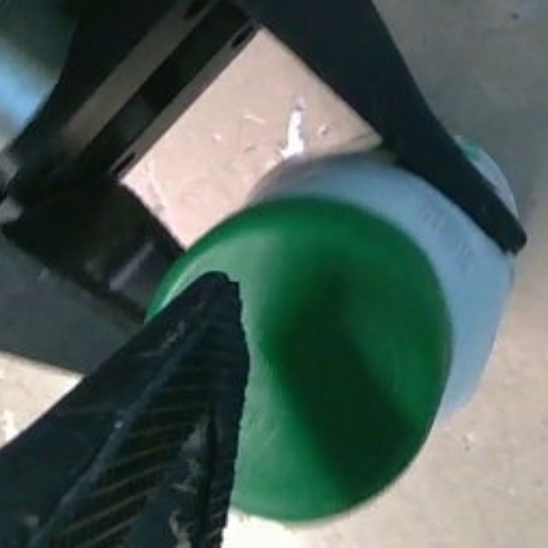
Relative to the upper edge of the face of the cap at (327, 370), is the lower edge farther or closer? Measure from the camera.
Farther
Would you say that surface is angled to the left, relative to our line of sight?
Yes
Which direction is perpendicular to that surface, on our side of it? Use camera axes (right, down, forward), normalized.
x=-0.26, y=0.15, z=-0.95
